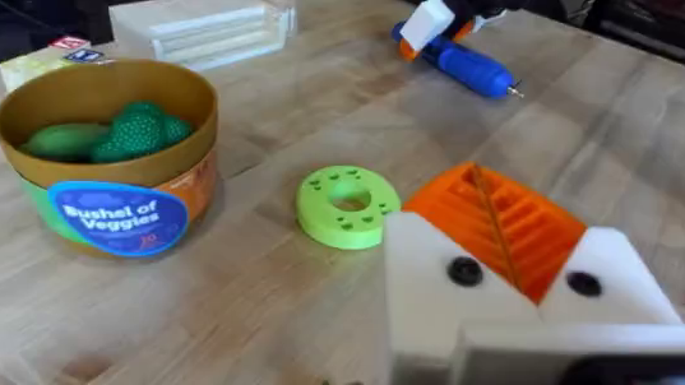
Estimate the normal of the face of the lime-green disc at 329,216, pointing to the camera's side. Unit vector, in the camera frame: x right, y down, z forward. (0.08, -0.76, -0.65)
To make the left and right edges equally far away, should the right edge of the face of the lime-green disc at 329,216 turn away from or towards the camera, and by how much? Turn it 5 degrees towards the camera.
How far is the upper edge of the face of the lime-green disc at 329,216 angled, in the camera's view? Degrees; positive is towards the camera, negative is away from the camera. -46
